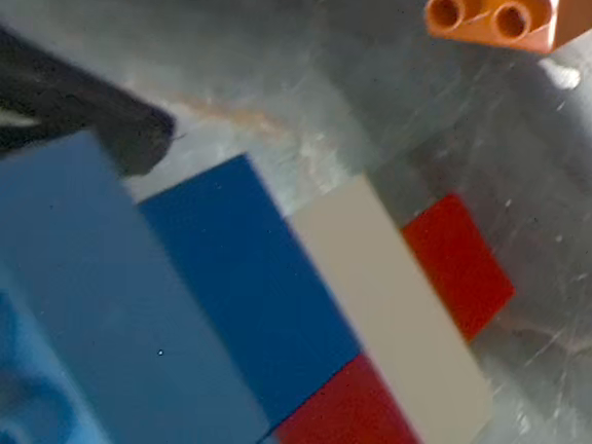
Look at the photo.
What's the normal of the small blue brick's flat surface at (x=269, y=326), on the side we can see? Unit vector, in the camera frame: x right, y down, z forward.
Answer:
(0.53, -0.32, -0.79)
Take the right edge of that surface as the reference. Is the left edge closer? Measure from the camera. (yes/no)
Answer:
yes
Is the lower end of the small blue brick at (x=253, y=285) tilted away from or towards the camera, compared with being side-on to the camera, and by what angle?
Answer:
towards by 1°
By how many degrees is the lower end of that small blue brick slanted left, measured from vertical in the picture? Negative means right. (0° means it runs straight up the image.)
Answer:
-31
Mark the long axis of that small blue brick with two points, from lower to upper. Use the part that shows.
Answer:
(x=318, y=393) and (x=187, y=177)
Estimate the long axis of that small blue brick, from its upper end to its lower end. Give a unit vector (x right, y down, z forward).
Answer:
(0.53, 0.85, -0.05)
